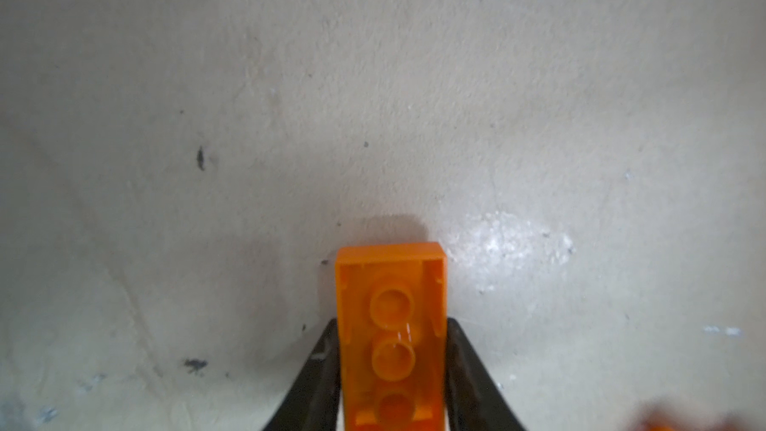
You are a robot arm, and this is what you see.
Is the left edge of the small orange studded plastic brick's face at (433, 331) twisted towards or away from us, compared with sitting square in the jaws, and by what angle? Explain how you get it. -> Normal (right, down, forward): [0.02, 0.24, -0.97]
Line between the fingertips: [1.00, 0.00, -0.02]
Result: 2° towards.
